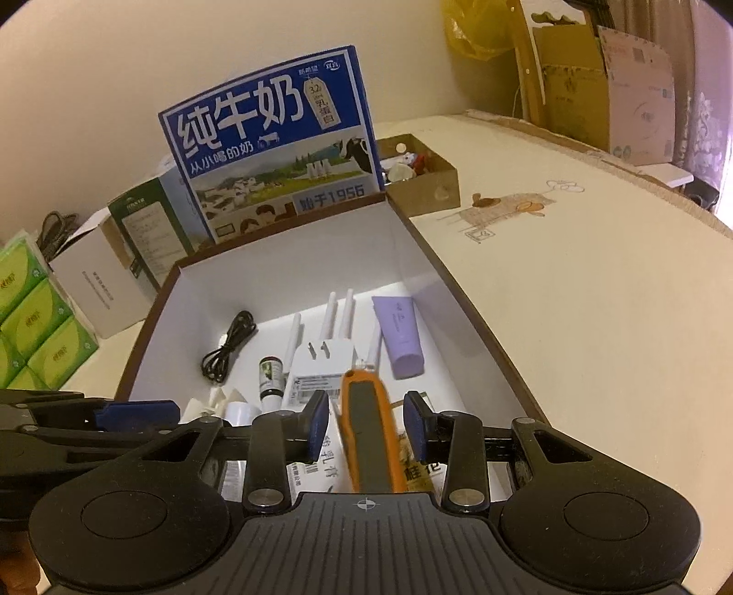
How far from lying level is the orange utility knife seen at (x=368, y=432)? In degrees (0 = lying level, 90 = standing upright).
1 degree

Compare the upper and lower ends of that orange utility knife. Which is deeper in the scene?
The upper end

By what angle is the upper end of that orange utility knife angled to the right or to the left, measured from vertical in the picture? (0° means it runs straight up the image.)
To the left by 7 degrees

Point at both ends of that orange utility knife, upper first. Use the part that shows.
(x=361, y=368) and (x=376, y=496)

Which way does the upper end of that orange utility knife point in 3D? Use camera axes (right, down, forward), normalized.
(-0.10, -0.61, 0.79)

